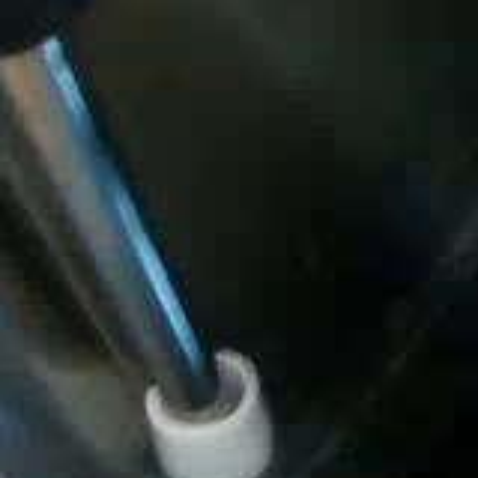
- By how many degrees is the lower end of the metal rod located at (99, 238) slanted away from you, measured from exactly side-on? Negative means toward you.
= 56
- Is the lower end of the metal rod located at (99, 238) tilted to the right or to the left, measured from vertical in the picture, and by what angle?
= 26° right
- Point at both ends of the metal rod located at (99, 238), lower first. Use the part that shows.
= (187, 415) and (8, 52)
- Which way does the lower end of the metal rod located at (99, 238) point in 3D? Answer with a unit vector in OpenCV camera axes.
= (0.17, 0.52, 0.83)
